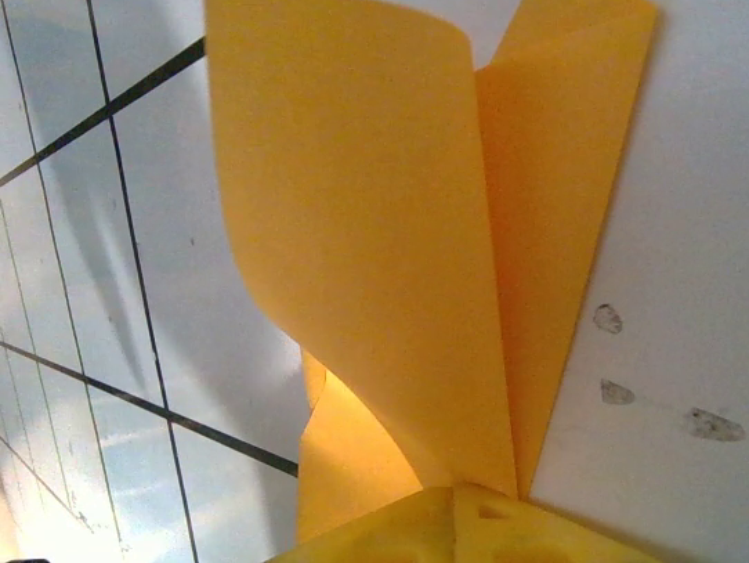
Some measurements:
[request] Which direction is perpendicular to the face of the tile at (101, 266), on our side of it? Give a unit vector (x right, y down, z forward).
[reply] [-0.75, 0.15, -0.64]
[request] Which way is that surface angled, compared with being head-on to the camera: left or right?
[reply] Left.
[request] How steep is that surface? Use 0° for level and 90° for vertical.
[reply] 0°.
